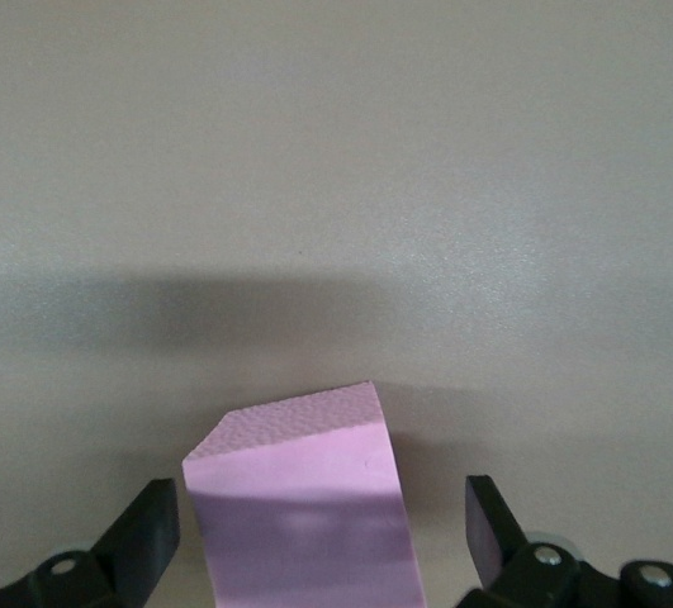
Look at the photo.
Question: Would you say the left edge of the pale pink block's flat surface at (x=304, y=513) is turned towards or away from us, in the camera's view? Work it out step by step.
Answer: Normal (right, down, forward): x=-0.07, y=-0.03, z=-1.00
Result: Away.

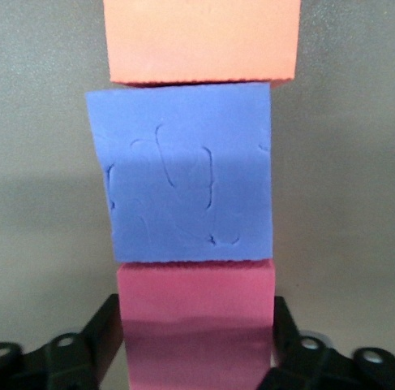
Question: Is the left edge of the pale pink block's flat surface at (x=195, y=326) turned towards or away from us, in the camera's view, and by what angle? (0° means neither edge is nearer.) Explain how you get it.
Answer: Normal (right, down, forward): x=-0.08, y=0.22, z=-0.97
Result: 6 degrees away.

